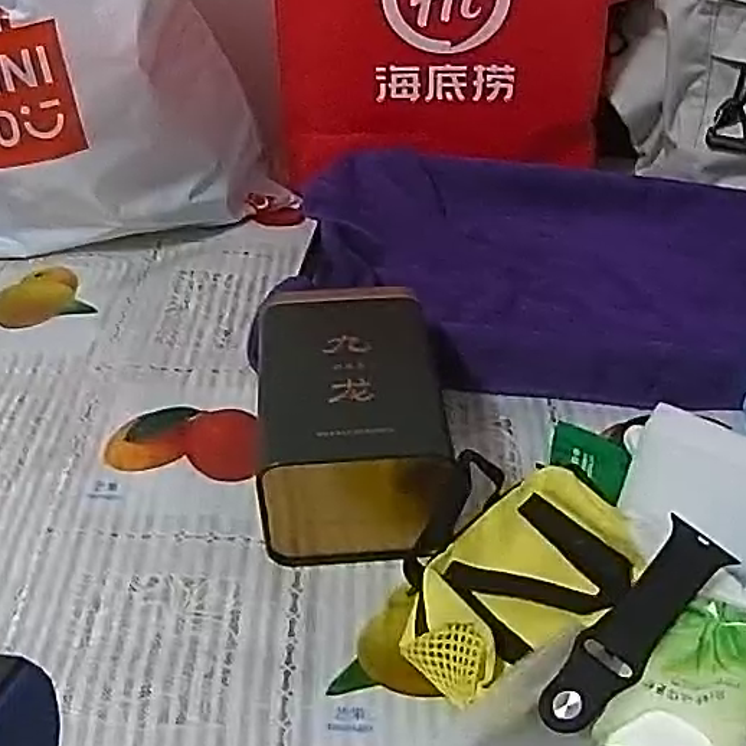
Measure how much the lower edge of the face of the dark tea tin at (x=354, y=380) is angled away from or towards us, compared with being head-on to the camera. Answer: Towards us by 50 degrees
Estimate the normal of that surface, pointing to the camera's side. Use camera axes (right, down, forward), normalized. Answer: x=-0.03, y=-0.77, z=-0.64
